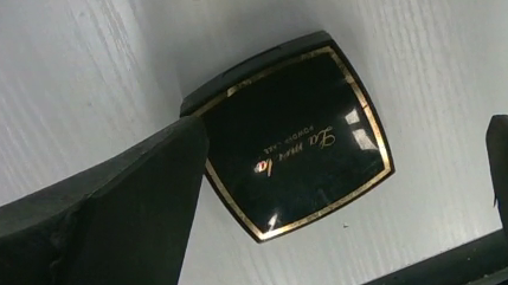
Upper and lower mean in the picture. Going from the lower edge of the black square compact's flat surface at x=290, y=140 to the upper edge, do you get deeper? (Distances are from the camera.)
No.
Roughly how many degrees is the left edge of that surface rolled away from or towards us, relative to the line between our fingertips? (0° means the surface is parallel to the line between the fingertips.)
12 degrees towards.
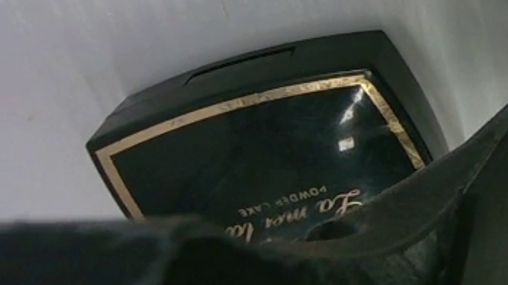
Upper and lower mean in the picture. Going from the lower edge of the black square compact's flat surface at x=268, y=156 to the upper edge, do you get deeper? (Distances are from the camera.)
No.
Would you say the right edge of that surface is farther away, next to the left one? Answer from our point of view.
No.
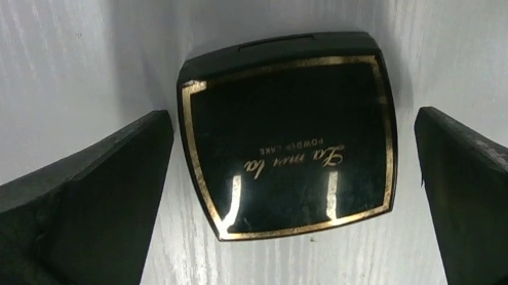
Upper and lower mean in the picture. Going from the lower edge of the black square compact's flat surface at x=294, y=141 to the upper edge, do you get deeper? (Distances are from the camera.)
No.
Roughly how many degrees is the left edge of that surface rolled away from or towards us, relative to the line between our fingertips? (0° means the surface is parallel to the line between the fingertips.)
6 degrees towards.
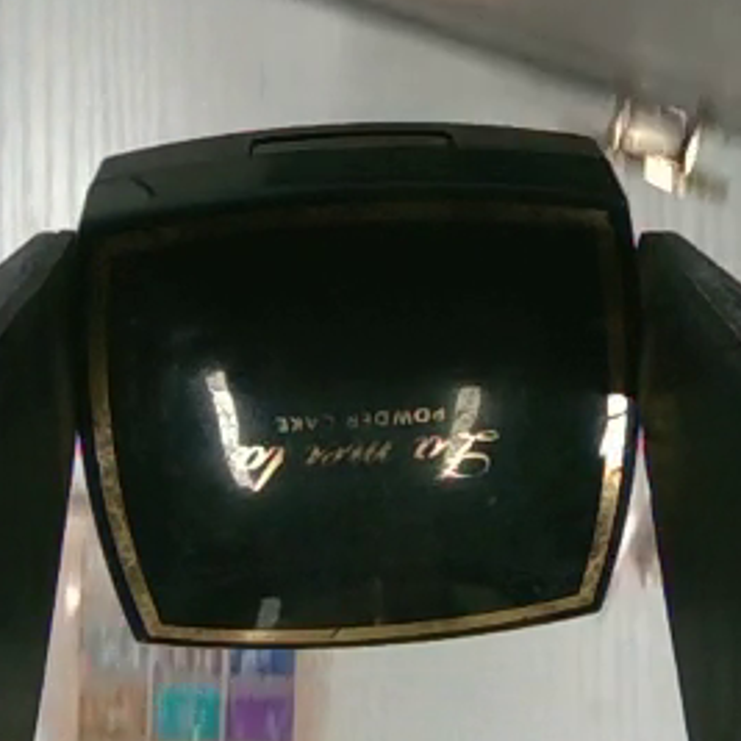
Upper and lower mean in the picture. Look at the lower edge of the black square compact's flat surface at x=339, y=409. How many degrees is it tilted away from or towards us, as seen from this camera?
21 degrees away.
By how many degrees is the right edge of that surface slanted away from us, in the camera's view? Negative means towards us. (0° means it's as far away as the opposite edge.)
2
